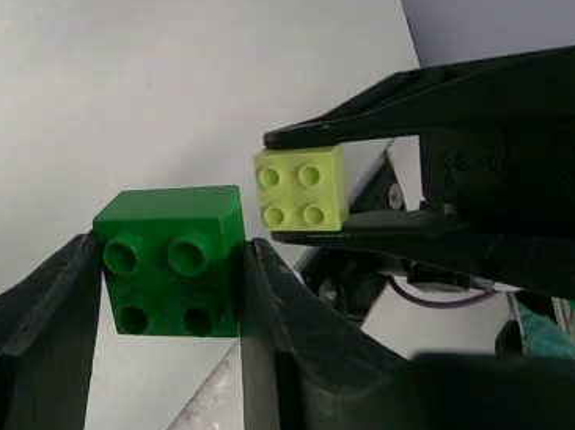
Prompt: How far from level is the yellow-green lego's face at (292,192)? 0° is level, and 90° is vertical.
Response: 65 degrees

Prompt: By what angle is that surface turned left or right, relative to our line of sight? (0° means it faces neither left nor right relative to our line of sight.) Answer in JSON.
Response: {"direction": "left", "degrees": 10}

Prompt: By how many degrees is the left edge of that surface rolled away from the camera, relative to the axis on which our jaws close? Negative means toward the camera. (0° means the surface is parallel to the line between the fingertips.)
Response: 18

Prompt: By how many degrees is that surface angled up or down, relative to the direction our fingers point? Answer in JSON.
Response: {"direction": "up", "degrees": 36}

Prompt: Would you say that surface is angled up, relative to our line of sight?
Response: no

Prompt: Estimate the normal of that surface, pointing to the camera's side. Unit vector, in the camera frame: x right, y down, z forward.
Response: [-0.17, 0.30, -0.94]

